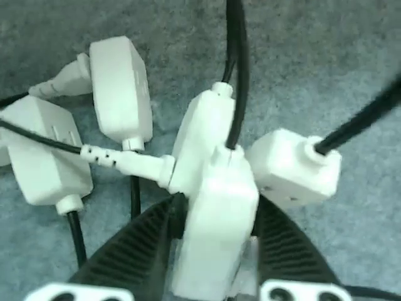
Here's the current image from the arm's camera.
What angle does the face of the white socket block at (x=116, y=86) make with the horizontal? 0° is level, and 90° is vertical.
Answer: 2°
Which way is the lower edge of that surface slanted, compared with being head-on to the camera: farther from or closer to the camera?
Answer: closer
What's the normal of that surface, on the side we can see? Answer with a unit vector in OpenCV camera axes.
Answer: [-0.02, -0.23, -0.97]
